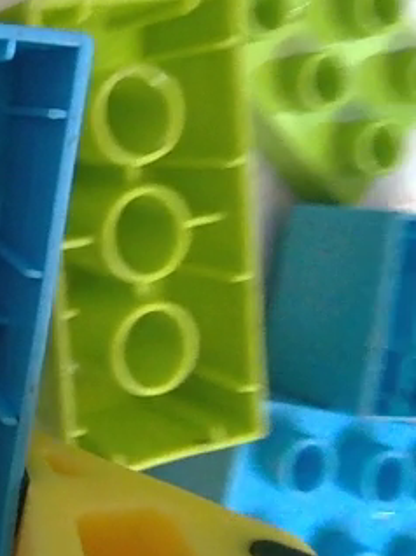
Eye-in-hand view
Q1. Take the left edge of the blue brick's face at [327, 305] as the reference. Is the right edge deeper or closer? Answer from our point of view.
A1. Closer.

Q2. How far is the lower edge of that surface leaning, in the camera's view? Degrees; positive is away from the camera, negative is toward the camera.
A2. -5

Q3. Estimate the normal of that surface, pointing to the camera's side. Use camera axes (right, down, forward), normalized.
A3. [-0.71, -0.09, -0.70]

